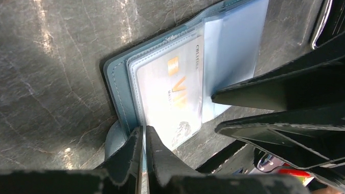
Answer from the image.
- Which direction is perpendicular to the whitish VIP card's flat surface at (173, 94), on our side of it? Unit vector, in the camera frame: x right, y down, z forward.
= x=0.69, y=0.41, z=-0.59
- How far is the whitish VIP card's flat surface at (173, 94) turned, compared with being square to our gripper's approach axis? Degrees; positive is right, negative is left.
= 39
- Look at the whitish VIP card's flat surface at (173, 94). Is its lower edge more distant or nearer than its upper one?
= more distant
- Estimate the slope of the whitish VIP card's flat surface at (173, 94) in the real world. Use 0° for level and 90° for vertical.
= 2 degrees
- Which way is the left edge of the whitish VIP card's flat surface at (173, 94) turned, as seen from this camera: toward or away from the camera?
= toward the camera
